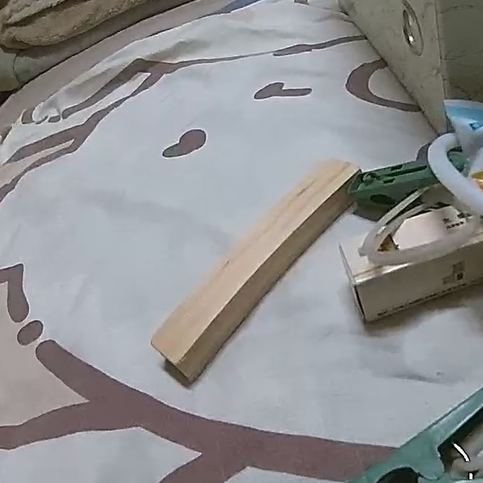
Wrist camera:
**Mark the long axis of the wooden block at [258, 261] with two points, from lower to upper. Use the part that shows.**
[171, 368] and [354, 163]

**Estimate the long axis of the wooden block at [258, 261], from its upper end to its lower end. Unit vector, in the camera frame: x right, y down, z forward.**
(-0.65, 0.69, -0.32)

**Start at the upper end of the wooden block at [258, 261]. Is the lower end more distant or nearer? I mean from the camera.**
nearer

